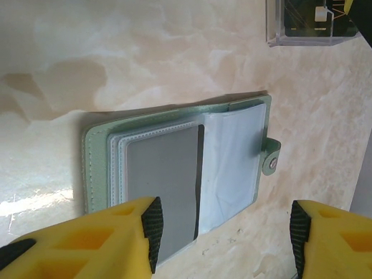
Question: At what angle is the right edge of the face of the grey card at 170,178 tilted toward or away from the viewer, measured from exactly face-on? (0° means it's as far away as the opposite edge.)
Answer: 42 deg away

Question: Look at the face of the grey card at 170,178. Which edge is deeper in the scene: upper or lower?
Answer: lower

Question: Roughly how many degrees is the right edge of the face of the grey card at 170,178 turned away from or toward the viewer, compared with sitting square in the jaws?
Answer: 49 deg away

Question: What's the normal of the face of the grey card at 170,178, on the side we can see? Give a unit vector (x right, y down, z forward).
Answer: (0.66, 0.28, -0.70)

